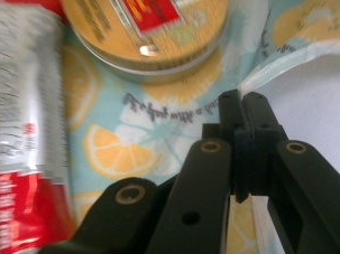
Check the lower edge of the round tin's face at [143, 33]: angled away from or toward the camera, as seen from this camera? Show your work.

Normal (right, down, forward): (-0.08, -0.20, -0.98)
Result: toward the camera

